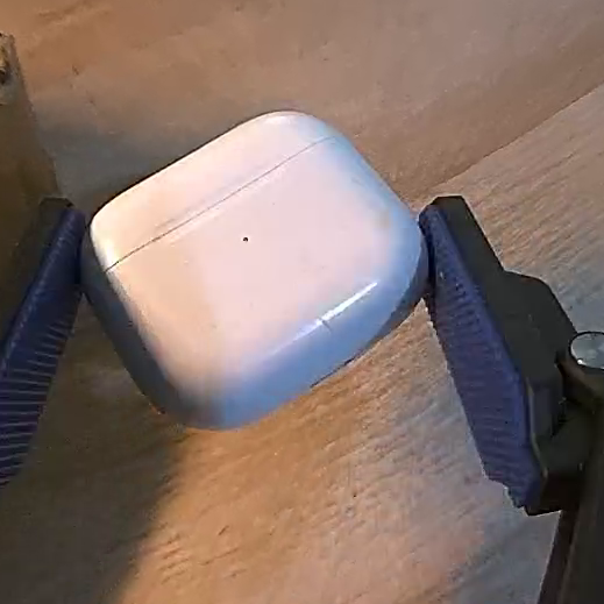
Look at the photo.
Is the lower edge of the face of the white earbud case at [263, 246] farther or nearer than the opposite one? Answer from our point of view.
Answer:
nearer
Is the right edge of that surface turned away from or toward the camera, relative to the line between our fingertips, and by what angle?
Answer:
3 degrees toward the camera
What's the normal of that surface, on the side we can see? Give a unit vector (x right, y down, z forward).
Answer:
x=0.01, y=-0.35, z=-0.94
